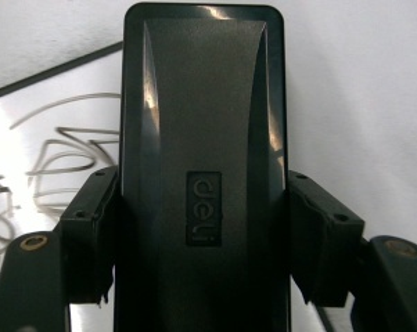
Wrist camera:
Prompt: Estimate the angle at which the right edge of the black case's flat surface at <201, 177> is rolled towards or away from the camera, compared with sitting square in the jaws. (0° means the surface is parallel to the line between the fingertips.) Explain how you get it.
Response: Normal (right, down, forward): (0.14, -0.04, -0.99)
Line between the fingertips: (0.99, 0.01, 0.15)
Result: 0 deg

